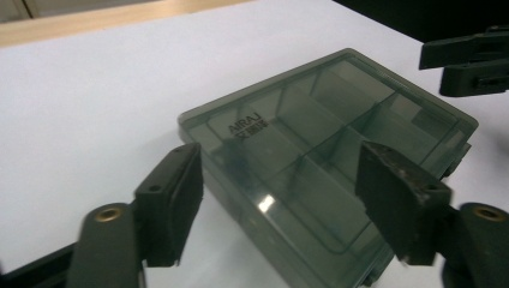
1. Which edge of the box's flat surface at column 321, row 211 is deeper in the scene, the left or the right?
the right edge
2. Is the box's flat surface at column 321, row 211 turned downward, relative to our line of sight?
no
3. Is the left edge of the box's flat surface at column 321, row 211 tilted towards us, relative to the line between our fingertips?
yes
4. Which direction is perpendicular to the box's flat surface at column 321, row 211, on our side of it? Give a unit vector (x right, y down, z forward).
[0.16, -0.69, -0.71]
